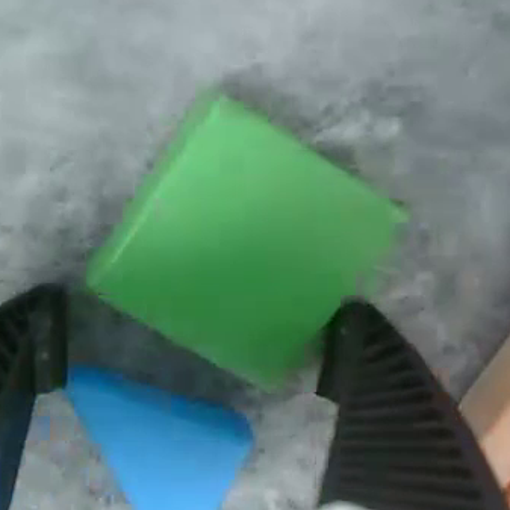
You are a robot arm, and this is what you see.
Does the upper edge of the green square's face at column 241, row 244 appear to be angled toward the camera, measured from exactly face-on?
Yes.
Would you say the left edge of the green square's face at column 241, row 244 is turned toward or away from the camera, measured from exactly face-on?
Toward.
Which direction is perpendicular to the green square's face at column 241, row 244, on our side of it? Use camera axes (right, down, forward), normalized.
[0.19, 0.39, -0.90]
